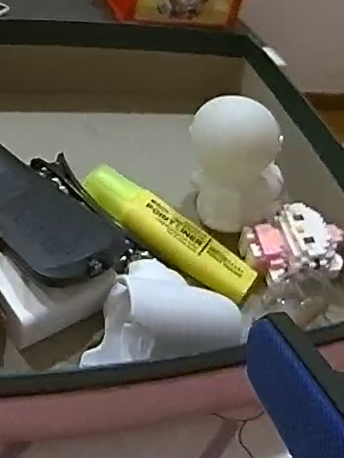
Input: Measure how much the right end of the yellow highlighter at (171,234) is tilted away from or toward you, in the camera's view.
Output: toward by 7°
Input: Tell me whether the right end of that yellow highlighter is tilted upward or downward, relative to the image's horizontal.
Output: down
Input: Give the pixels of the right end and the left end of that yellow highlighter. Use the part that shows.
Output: (254,297) and (87,172)
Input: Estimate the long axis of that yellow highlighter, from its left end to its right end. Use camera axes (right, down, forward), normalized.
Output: x=0.80, y=0.59, z=-0.13
